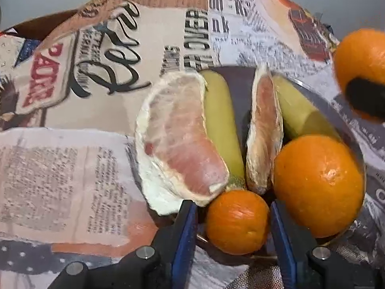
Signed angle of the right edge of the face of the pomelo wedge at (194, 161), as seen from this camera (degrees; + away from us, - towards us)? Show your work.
Normal (right, down, forward): [-0.16, -0.53, -0.83]
Result: -10

